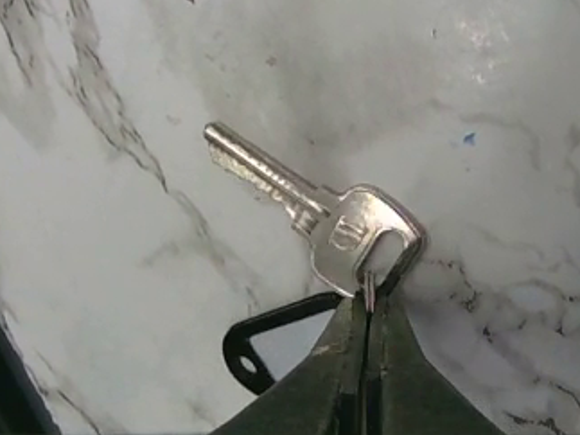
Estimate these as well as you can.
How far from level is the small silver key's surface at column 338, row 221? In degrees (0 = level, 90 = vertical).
7 degrees.
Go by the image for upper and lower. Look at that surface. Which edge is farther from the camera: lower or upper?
Lower.
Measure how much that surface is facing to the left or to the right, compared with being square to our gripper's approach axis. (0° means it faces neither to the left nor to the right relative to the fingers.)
Left by 24 degrees.
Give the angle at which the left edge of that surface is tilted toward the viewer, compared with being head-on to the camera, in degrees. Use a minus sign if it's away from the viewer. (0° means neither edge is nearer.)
-27
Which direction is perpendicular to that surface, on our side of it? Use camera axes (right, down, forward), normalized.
[-0.49, 0.29, -0.83]
